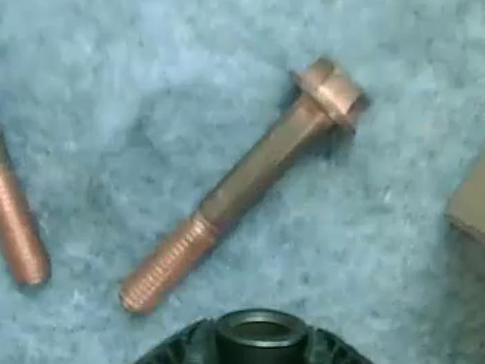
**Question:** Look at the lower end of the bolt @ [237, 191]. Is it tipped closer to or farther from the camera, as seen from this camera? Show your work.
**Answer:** Ends: lower [127, 308]; upper [346, 75]
Axis, upper to lower (right, down, forward): (-0.68, 0.72, 0.16)
Result: Farther

